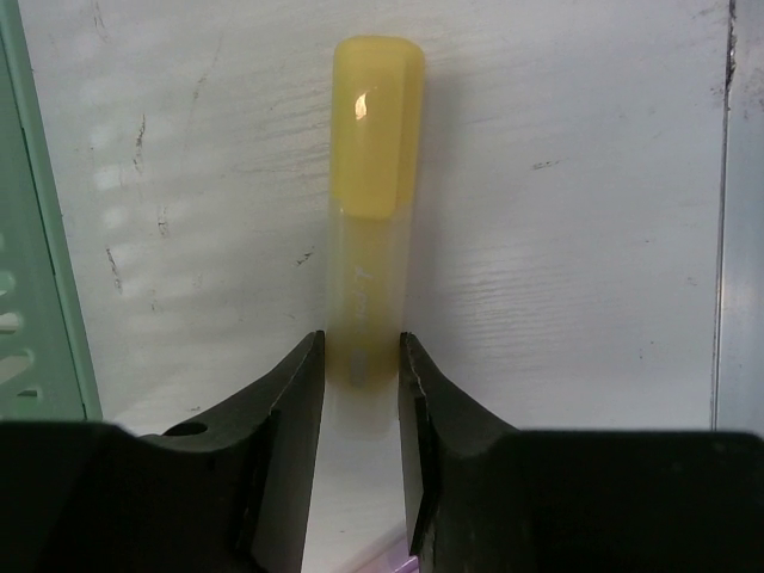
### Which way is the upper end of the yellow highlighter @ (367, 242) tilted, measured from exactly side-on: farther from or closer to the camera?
closer

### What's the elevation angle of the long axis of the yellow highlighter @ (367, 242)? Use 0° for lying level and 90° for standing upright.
5 degrees

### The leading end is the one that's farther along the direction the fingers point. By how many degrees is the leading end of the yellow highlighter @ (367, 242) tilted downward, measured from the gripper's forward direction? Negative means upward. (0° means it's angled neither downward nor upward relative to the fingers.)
-62

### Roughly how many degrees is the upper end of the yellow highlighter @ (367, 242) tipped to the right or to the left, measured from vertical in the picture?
3 degrees right

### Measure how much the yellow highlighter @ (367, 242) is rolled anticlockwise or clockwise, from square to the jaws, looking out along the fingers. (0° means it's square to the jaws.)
3 degrees clockwise

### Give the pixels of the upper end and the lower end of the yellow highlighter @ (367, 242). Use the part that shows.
(377, 36) and (358, 432)

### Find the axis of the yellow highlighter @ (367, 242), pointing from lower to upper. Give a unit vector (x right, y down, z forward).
(0.06, -0.93, -0.37)

